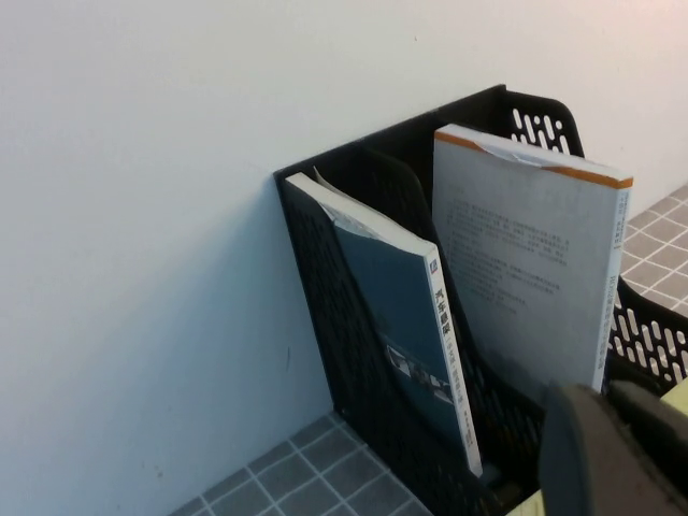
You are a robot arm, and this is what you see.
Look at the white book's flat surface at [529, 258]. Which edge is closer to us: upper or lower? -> Upper.
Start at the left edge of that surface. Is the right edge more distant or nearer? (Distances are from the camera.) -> Nearer.
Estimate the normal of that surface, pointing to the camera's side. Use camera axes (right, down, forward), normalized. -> (-0.85, 0.35, -0.40)
